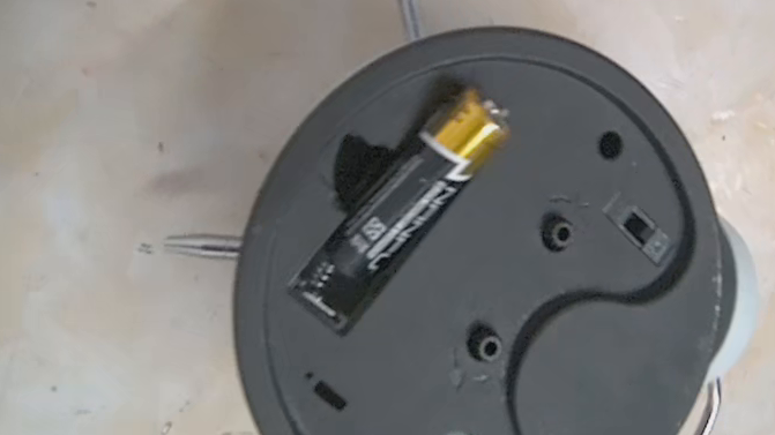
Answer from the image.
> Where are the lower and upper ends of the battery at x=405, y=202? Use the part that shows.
x=311, y=307 and x=495, y=102
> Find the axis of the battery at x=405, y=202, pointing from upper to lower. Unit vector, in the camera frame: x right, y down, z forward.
[-0.68, 0.71, 0.17]
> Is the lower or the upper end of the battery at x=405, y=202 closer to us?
Upper.
